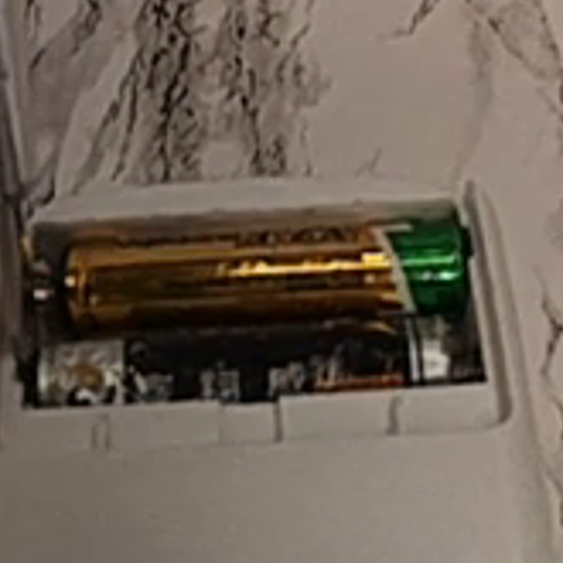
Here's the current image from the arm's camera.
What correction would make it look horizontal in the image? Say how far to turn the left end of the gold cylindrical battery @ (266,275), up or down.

Turn it 3° up.

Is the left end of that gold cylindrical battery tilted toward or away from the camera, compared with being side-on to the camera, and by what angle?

2° toward.

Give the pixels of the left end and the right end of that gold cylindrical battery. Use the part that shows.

(62,286) and (470,265)

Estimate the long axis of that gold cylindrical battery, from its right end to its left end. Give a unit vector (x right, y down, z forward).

[-1.00, 0.05, -0.04]

